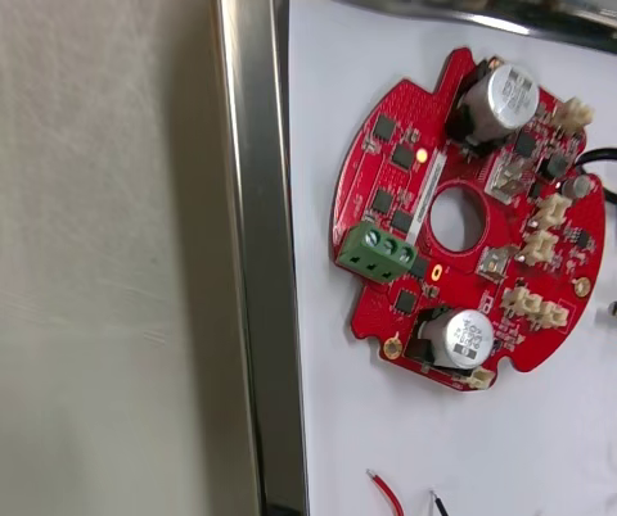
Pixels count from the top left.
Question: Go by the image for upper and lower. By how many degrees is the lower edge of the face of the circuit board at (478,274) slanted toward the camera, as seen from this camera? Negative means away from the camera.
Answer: 5

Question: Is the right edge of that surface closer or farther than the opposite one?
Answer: Farther

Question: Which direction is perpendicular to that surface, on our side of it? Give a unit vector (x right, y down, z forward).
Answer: x=0.32, y=-0.12, z=-0.94

